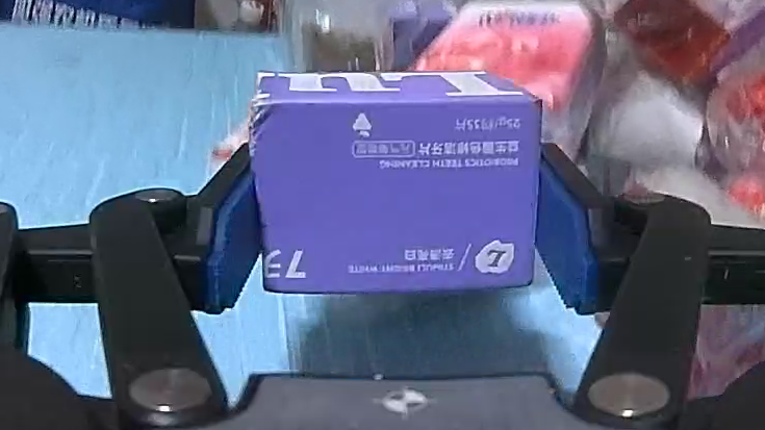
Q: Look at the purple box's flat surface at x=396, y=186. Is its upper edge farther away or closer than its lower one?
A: Closer
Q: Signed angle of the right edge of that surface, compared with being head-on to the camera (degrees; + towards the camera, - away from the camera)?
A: -4
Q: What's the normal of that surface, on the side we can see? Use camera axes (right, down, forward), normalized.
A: [0.05, 0.28, -0.96]
